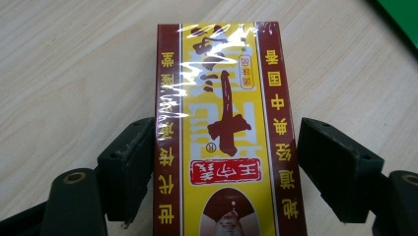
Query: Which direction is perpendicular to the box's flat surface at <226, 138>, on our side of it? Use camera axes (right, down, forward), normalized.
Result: x=0.00, y=-0.23, z=-0.97
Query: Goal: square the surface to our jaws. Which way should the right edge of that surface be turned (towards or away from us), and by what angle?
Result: 0°
